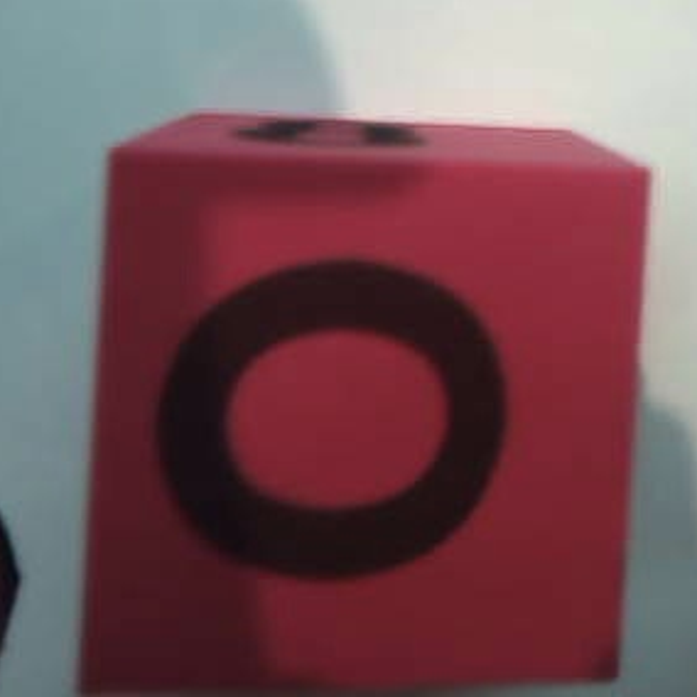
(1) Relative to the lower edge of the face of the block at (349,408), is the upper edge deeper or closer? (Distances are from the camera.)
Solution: closer
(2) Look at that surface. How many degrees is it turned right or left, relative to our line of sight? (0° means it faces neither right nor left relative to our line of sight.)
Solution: 1 degree left
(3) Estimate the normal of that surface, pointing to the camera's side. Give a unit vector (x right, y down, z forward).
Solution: [-0.02, 0.25, -0.97]
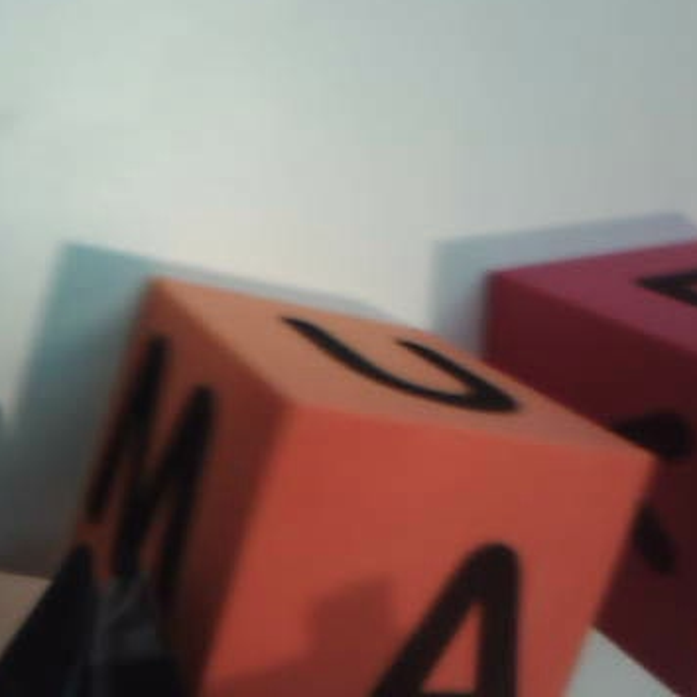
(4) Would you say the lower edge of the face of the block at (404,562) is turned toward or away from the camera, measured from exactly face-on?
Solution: away from the camera
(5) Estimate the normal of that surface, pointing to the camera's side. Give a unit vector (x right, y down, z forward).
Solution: [0.49, 0.28, -0.82]
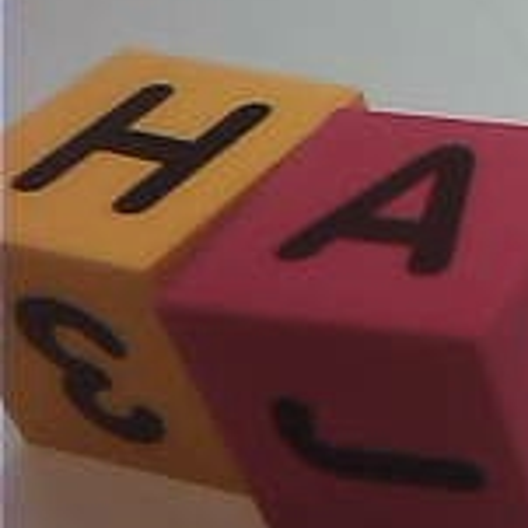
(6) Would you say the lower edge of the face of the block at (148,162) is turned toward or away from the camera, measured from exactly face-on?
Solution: toward the camera
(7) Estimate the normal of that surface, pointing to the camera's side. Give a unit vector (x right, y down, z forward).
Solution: [-0.31, -0.77, -0.56]
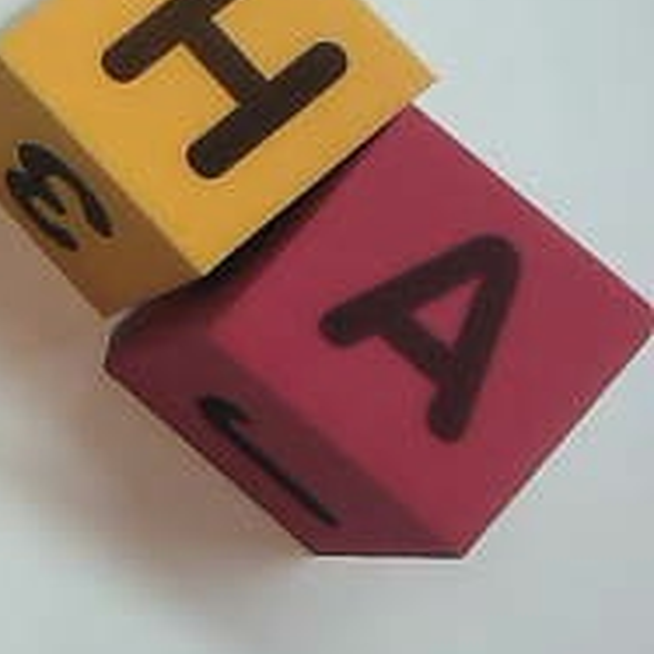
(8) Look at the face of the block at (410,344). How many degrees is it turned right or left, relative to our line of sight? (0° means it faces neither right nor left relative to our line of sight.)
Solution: 27 degrees right
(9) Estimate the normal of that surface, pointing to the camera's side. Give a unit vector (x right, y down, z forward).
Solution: [0.41, -0.12, -0.90]
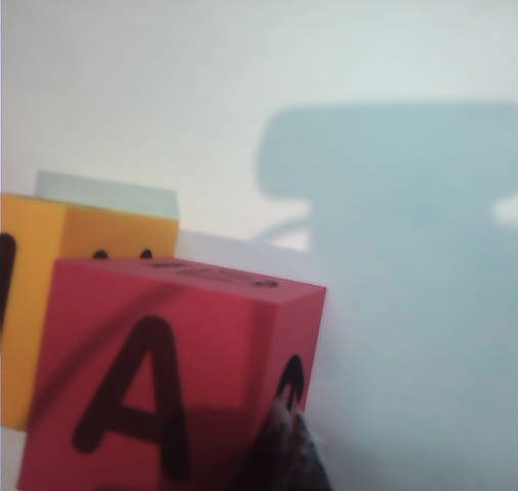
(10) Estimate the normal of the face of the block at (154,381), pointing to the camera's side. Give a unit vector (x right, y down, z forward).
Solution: [-0.30, -0.06, -0.95]
